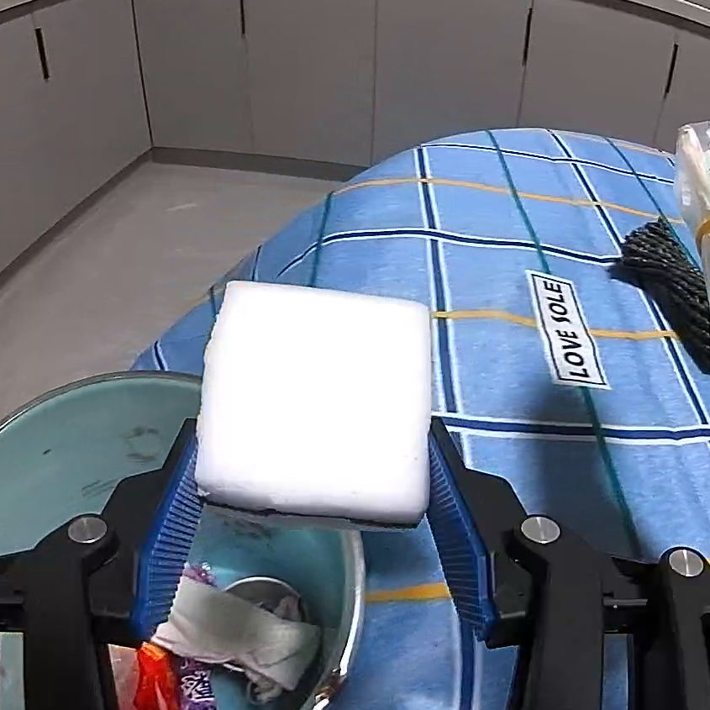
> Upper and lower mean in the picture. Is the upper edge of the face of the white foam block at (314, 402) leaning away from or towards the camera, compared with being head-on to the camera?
Away
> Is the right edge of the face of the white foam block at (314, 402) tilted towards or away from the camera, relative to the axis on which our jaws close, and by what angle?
1 deg towards
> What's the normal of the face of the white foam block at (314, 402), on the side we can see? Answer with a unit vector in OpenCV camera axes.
(0.07, -0.48, -0.88)
